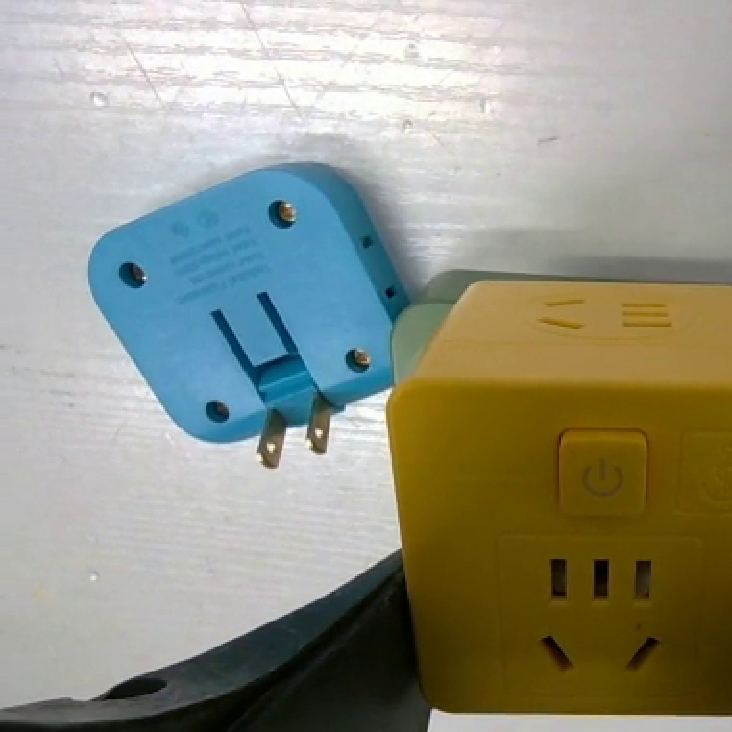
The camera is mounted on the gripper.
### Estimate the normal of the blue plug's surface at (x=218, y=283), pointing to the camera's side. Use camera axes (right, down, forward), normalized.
(-0.32, 0.33, -0.89)

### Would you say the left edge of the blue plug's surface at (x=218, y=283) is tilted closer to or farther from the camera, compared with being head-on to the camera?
Farther.

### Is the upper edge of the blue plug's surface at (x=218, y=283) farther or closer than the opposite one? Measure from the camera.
Closer.

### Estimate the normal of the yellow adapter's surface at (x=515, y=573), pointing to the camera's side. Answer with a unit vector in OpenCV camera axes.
(-0.27, 0.30, -0.92)

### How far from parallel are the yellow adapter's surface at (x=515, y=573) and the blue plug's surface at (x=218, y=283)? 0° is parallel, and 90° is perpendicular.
4 deg.

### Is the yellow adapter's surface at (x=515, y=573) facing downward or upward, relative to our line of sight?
Down.

